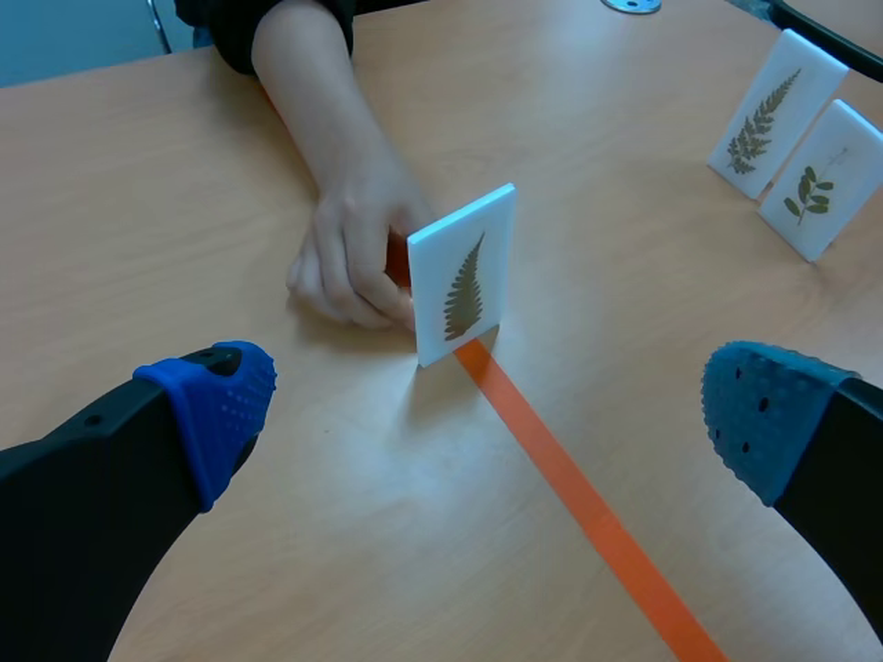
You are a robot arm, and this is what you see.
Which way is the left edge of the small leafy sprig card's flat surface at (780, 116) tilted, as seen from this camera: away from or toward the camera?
away from the camera

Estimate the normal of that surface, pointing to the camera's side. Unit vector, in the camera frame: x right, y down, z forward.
x=-0.84, y=0.34, z=-0.42

